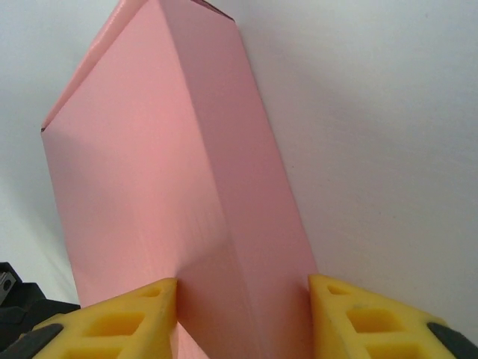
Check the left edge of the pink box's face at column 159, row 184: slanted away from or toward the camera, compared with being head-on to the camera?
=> Away from the camera.
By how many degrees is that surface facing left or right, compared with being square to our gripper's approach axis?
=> Left by 40 deg.
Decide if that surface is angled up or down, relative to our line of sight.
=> Down.
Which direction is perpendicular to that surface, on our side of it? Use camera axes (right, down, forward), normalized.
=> [-0.63, 0.11, -0.77]
